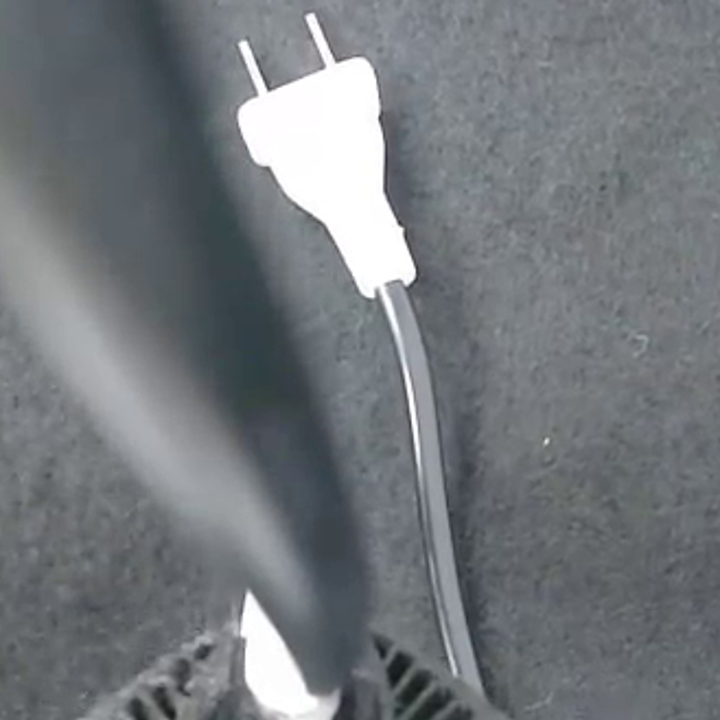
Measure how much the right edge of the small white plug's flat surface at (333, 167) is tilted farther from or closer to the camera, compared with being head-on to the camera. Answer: Closer by 4°
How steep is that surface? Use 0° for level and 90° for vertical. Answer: 1°
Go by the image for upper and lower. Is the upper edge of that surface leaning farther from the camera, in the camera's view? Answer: Yes
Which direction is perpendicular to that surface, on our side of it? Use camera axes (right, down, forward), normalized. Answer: (-0.05, -0.14, -0.99)
